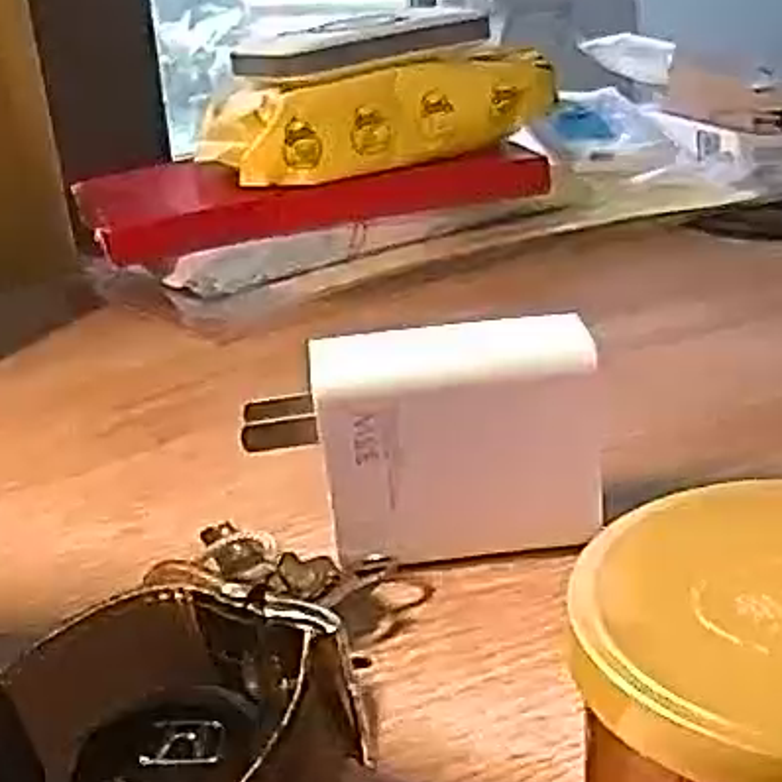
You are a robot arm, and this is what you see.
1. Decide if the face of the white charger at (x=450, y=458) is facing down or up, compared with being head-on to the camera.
down
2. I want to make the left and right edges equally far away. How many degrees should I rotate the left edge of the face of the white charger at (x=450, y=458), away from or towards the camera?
turn it 7° away from the camera
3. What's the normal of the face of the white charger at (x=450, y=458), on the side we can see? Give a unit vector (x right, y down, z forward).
x=0.07, y=0.33, z=-0.94
